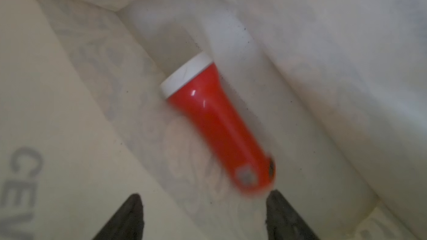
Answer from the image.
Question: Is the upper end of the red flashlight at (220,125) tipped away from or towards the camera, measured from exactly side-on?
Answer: towards

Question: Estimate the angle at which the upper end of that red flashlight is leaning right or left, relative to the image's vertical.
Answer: left by 35 deg

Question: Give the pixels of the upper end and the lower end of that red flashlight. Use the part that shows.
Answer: (179,67) and (266,192)

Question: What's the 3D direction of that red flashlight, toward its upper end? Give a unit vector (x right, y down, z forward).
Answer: (-0.58, -0.76, -0.29)

